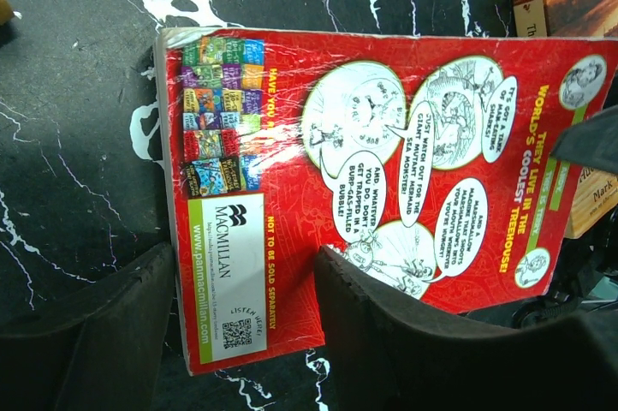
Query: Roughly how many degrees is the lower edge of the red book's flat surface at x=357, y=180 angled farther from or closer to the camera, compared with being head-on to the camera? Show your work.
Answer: Normal (right, down, forward): x=0.42, y=0.28, z=-0.86
Result: 15 degrees farther
